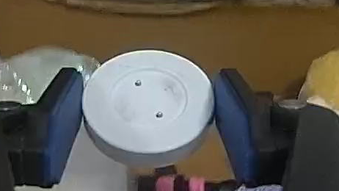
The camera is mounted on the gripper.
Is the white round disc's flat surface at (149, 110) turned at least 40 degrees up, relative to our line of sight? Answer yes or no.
no
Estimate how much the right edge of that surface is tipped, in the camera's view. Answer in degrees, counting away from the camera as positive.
-2
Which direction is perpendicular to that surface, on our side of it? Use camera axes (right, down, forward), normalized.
[0.00, -0.52, -0.85]
